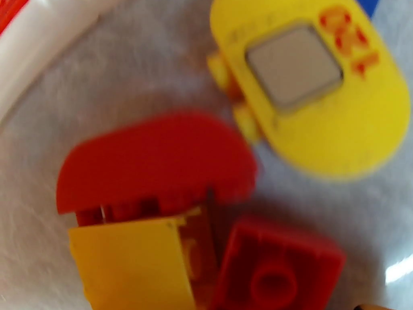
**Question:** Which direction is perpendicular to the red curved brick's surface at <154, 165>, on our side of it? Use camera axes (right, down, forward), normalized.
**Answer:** x=-0.26, y=-0.05, z=-0.96

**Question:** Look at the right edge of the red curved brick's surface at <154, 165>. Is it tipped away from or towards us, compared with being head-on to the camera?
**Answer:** towards

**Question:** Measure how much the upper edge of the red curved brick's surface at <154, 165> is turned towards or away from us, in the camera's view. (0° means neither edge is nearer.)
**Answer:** 1° away

